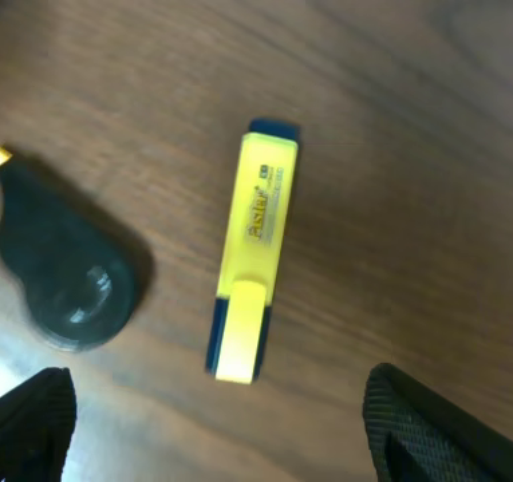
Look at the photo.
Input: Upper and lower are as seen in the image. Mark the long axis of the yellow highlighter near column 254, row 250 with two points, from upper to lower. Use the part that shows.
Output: column 276, row 120 and column 231, row 381
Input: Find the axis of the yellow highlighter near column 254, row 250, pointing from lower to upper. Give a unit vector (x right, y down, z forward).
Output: x=0.17, y=-0.98, z=0.14
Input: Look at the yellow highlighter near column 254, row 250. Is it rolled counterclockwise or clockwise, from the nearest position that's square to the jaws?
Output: Clockwise
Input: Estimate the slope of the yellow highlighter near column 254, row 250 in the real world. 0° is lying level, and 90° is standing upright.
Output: 1°
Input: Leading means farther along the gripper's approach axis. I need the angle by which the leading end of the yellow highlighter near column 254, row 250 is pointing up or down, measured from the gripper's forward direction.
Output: Up by 58°
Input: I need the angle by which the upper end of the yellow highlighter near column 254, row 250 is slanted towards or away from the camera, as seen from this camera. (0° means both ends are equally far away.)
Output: Away by 7°
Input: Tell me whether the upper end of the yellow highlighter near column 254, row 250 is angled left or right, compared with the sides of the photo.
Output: Right
